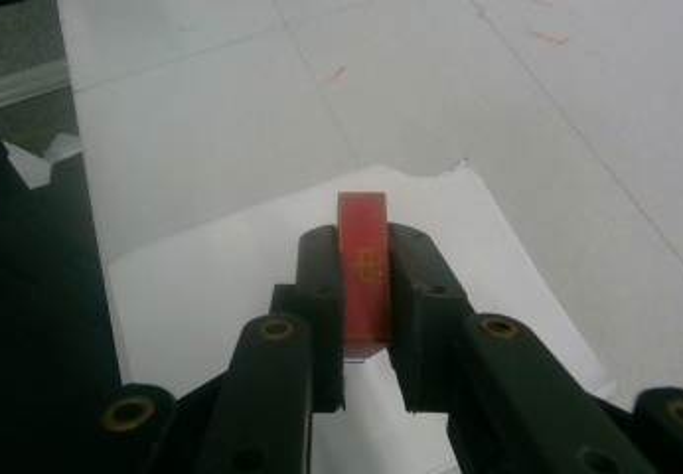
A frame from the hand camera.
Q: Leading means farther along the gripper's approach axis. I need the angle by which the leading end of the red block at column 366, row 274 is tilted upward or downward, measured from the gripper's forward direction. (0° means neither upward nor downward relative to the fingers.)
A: Upward by 48°
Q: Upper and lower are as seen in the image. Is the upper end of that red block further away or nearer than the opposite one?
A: Further away
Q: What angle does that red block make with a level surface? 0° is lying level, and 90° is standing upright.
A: 1°
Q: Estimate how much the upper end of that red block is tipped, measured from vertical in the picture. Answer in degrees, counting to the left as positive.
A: 1
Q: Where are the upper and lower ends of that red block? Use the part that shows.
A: column 364, row 193 and column 368, row 358
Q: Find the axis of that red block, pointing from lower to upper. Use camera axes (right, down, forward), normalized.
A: [0.00, -0.92, 0.40]
